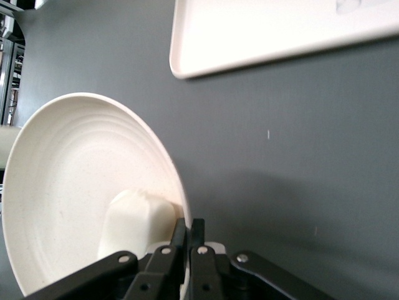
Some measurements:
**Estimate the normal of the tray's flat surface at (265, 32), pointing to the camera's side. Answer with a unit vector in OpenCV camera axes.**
x=-0.66, y=-0.09, z=-0.75

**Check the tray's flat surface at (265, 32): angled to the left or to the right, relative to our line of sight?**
left

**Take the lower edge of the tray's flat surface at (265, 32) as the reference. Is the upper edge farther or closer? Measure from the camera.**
farther

